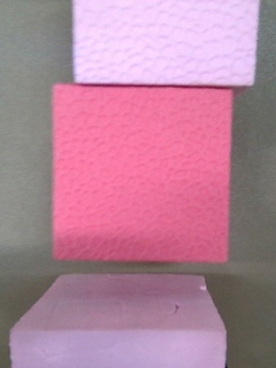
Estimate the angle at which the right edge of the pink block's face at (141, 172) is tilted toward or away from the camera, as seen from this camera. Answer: 1 degree toward
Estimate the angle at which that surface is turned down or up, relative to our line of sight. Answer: 0 degrees
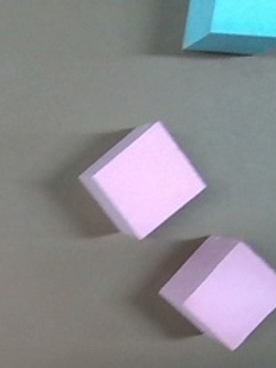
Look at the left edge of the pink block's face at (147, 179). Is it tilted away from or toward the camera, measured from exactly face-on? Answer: toward
